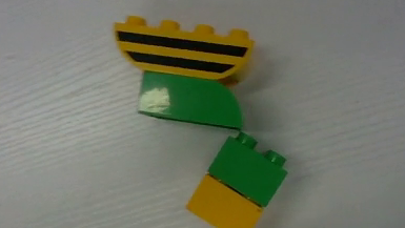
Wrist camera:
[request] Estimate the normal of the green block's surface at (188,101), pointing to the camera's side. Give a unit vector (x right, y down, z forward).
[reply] x=-0.15, y=-0.08, z=-0.99
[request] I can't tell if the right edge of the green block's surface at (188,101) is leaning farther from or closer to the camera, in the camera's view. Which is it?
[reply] Closer.
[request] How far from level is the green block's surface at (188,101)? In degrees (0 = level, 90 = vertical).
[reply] 1°.
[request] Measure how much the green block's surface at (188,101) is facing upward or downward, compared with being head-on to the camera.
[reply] 6° up.
